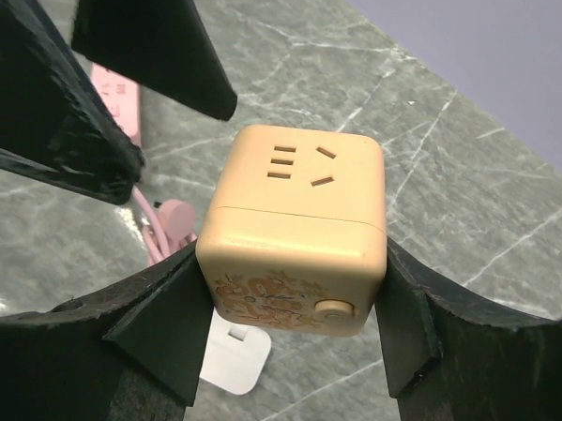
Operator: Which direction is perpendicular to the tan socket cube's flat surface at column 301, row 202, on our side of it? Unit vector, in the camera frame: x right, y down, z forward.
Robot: (-0.01, -0.64, -0.77)
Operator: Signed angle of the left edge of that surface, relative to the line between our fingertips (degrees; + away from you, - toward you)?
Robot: -3
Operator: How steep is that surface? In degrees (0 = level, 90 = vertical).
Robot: 17 deg
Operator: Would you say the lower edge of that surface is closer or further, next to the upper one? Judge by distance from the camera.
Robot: Closer
